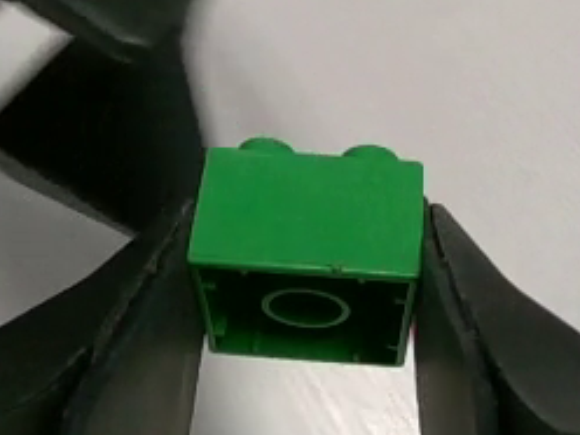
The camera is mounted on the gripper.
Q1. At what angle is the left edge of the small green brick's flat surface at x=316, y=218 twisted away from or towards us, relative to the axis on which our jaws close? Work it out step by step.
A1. Normal (right, down, forward): x=-0.05, y=-0.55, z=-0.83
Line between the fingertips: x=1.00, y=0.01, z=-0.06
Result: 0°.

